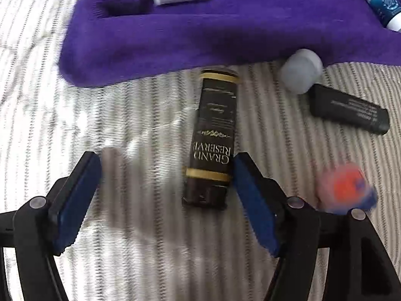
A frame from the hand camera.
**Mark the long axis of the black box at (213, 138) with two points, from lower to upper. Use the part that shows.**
(201, 206) and (223, 70)

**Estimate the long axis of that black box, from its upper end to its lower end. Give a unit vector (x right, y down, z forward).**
x=-0.17, y=0.96, z=-0.20

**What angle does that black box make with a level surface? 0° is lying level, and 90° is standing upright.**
1°.

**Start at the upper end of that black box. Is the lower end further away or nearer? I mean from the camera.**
Nearer.

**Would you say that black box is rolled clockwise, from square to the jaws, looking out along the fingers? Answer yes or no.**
Yes.

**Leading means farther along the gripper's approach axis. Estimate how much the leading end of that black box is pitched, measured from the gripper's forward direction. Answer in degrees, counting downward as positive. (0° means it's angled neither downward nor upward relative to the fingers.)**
-51

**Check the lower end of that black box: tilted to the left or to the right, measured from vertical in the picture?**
Left.

